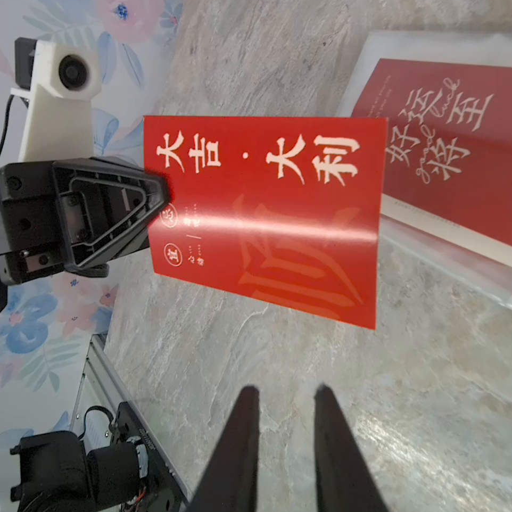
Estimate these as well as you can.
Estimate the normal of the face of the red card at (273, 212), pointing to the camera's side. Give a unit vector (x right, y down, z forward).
(-0.52, 0.31, -0.80)
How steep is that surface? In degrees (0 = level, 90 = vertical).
29 degrees
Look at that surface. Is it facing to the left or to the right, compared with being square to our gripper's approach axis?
left
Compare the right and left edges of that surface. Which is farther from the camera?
left
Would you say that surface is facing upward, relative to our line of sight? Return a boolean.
false
